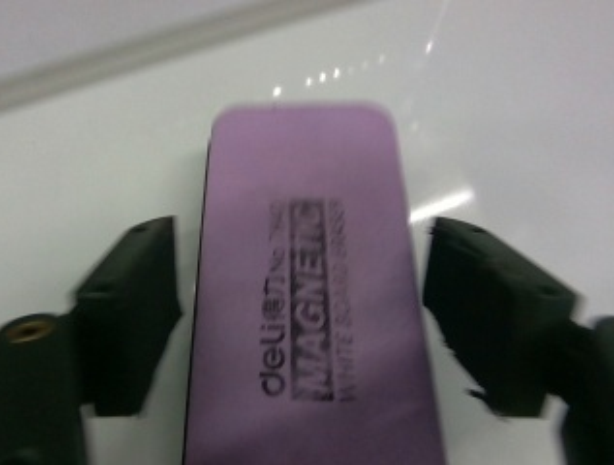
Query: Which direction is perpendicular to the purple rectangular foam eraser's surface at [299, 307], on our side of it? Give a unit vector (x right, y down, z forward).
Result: [0.09, -0.42, -0.90]
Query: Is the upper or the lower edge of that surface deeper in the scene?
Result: upper
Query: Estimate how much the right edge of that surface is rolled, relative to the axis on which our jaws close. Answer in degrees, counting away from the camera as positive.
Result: 0
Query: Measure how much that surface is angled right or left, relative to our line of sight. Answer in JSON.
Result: {"direction": "right", "degrees": 5}
